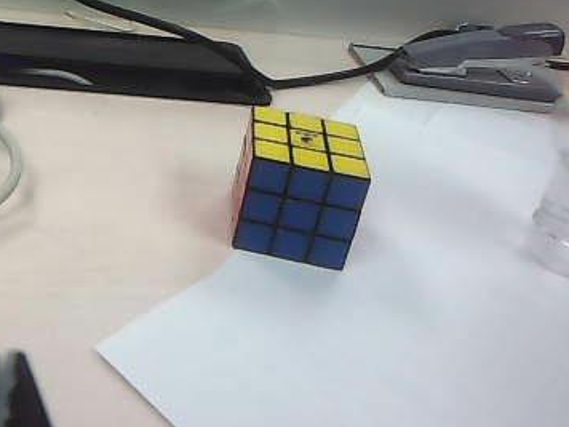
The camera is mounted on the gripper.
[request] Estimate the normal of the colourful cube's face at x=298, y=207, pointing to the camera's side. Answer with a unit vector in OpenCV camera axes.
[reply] [0.05, 0.59, -0.81]
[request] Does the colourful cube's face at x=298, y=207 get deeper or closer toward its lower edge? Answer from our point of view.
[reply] Deeper
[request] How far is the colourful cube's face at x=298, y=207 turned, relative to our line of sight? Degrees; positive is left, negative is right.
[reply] -4
